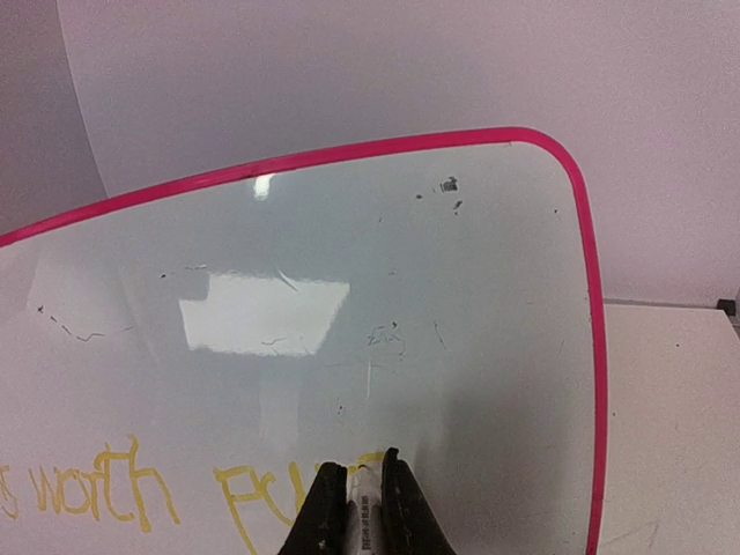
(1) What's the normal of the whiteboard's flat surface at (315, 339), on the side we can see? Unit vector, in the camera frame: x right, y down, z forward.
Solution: (-0.06, -0.04, -1.00)
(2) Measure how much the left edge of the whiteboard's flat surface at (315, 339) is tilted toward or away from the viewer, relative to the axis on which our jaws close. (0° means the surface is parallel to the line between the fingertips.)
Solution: 4° away
